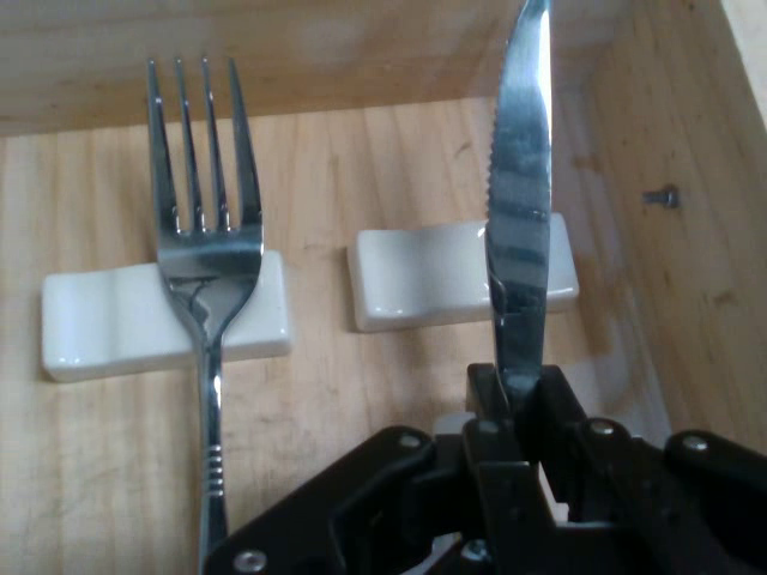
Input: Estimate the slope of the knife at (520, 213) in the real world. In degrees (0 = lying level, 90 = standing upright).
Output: 28°.
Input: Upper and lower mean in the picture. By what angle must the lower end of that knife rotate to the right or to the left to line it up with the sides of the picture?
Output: Turn it to the right by 2°.
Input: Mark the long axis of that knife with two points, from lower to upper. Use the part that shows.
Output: (514, 411) and (527, 0)
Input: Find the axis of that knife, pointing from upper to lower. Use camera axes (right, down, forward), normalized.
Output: x=0.00, y=0.99, z=0.15
